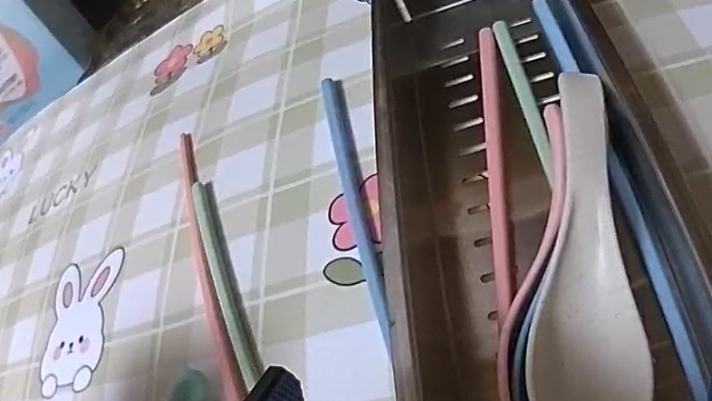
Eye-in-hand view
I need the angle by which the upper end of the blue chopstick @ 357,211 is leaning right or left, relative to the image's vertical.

Left by 13 deg

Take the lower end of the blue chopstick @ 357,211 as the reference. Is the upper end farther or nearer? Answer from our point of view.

Farther

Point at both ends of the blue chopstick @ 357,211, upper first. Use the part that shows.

330,77 and 390,344

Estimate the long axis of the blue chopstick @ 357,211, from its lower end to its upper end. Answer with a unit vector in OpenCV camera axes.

[-0.17, -0.72, 0.68]

